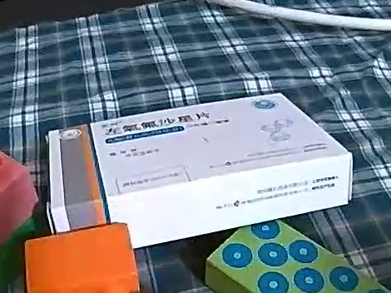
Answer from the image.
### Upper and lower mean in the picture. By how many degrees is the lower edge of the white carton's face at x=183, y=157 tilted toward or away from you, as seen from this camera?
toward me by 62 deg

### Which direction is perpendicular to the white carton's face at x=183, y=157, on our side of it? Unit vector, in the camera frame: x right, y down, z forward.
[-0.06, -0.89, -0.44]

